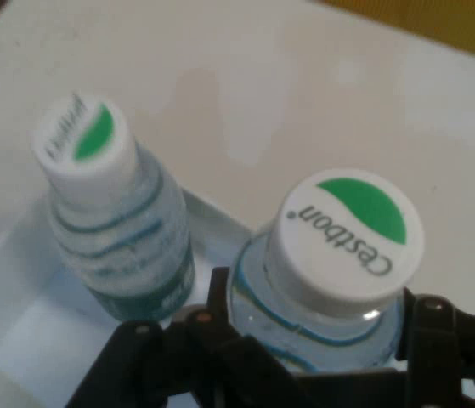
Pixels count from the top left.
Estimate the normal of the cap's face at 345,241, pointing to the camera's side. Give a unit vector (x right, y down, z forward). x=-0.02, y=-0.51, z=-0.86
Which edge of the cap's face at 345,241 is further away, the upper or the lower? the upper edge
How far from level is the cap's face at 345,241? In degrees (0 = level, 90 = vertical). 6°
